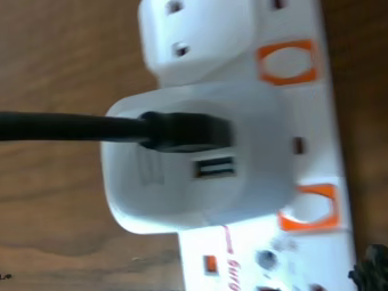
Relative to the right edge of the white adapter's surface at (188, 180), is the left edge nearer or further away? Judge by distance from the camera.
further away
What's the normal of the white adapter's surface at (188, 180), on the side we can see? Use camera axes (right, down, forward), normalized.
[-0.34, 0.01, -0.94]
